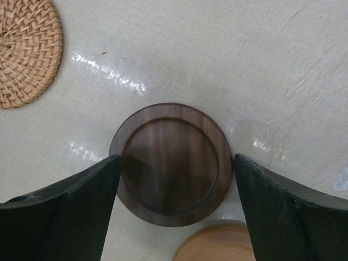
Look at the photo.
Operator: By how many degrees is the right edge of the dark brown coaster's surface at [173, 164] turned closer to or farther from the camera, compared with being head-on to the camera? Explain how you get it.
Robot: Normal (right, down, forward): x=-0.12, y=0.06, z=-0.99
Result: 7 degrees closer.
